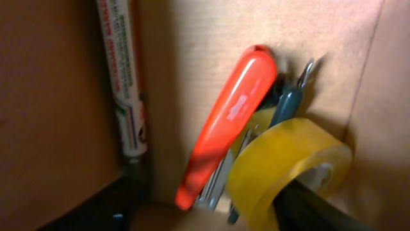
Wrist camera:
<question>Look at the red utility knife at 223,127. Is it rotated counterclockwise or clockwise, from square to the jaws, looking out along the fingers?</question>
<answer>Clockwise.</answer>
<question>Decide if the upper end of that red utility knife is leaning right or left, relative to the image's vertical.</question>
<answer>Right.</answer>
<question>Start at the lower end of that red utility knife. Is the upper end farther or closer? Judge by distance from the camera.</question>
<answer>Closer.</answer>
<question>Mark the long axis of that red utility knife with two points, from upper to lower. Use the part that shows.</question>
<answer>266,46 and 179,207</answer>
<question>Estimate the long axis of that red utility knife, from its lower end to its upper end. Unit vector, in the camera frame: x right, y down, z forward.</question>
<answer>(0.37, -0.79, -0.49)</answer>
